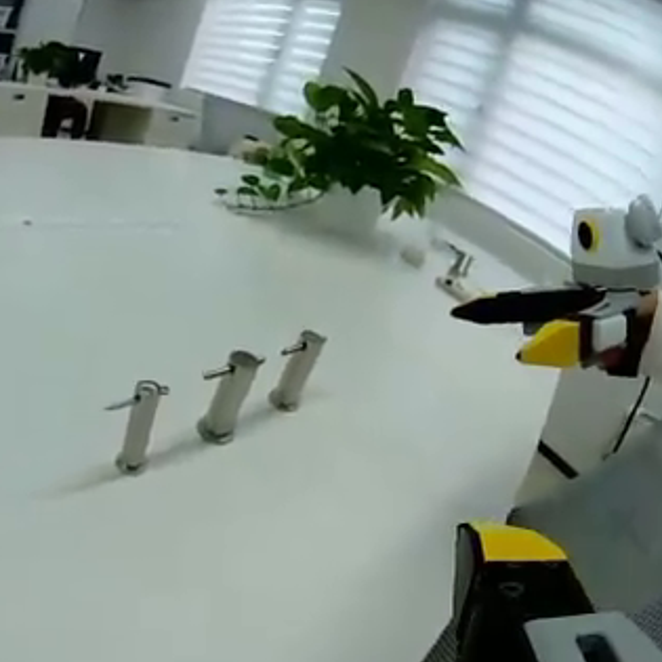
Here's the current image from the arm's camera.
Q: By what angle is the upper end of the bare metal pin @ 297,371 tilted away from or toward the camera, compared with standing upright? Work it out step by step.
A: Ends: upper 313,332; lower 280,409
Axis, lower to upper (right, down, forward): x=0.37, y=-0.85, z=-0.39
Up: x=0.40, y=-0.82, z=-0.40
Result: 1° away.
